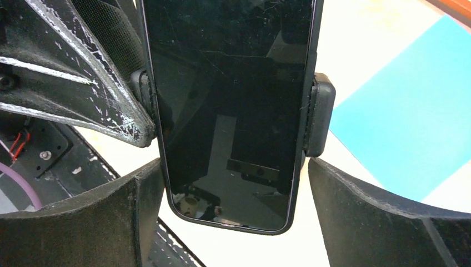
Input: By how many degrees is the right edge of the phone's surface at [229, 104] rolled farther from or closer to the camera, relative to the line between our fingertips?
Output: 10° closer.
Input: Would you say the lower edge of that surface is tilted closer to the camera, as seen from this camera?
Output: No.
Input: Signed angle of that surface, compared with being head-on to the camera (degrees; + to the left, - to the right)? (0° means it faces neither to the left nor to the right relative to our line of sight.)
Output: 13
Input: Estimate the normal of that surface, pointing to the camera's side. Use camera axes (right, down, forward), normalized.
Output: (-0.20, 0.42, -0.89)
